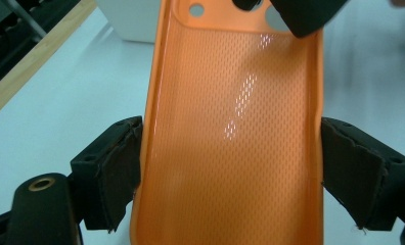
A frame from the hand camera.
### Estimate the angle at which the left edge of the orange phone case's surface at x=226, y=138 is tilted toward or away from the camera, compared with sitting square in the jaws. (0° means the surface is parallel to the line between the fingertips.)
1° away from the camera

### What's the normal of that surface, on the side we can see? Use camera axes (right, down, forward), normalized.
[-0.04, -0.21, -0.98]

